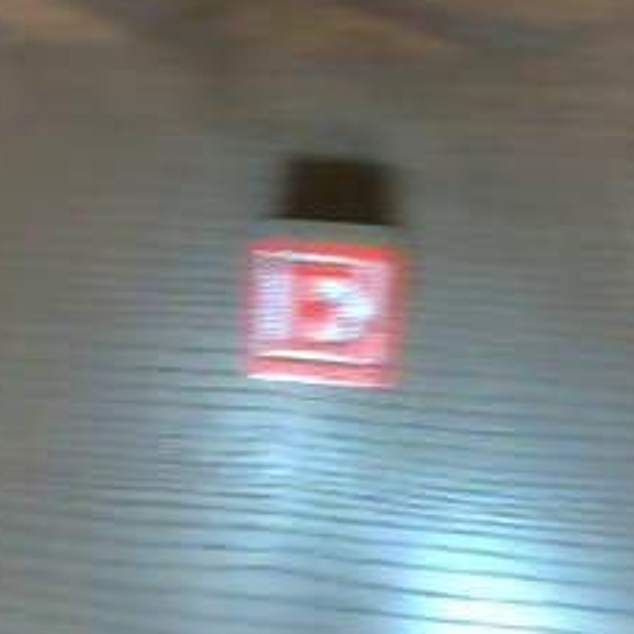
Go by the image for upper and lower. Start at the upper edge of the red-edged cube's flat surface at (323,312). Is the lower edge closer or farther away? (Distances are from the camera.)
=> Farther away.
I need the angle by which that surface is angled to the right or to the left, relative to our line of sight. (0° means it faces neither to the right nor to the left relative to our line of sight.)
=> To the left by 4 degrees.
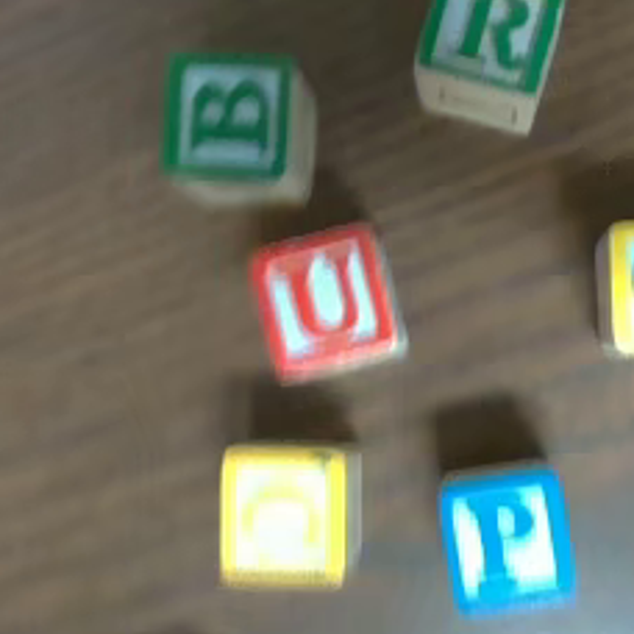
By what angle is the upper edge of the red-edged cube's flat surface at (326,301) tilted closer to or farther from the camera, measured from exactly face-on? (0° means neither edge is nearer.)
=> Farther from the camera by 4 degrees.
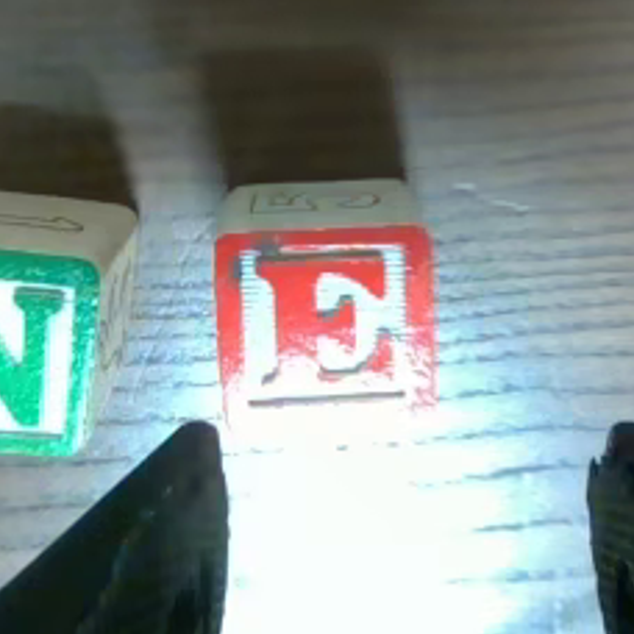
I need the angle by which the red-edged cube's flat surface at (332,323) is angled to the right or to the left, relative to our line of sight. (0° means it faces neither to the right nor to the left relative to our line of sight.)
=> To the right by 3 degrees.
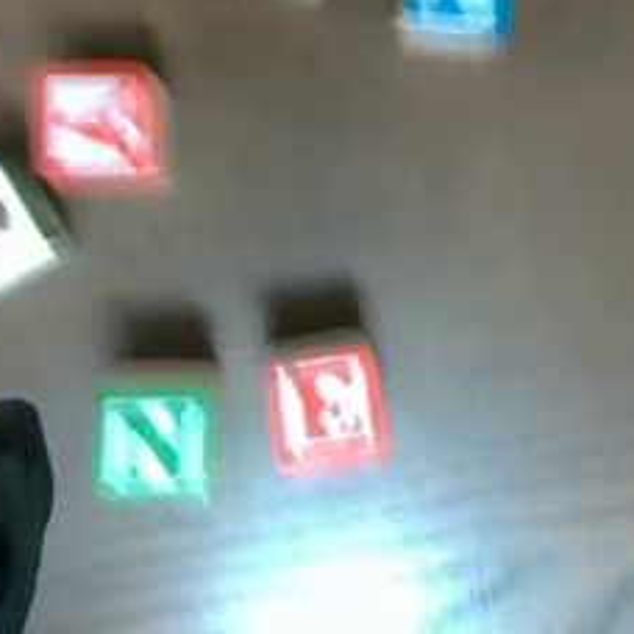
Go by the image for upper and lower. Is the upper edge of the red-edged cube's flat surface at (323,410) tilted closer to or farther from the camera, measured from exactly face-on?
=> Closer to the camera.
